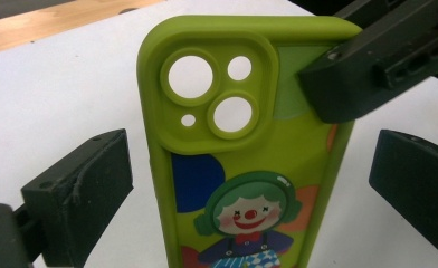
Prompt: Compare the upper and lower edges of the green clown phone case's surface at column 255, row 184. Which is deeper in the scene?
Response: Lower

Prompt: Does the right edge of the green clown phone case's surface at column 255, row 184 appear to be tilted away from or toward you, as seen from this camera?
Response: Away

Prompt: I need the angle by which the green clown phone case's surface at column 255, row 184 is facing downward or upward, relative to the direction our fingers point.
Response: 14° down

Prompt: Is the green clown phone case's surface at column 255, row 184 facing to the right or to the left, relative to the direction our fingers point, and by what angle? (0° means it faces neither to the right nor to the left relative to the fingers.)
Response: 12° right

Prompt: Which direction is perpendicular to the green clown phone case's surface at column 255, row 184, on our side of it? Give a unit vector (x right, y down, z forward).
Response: (0.19, 0.51, -0.84)

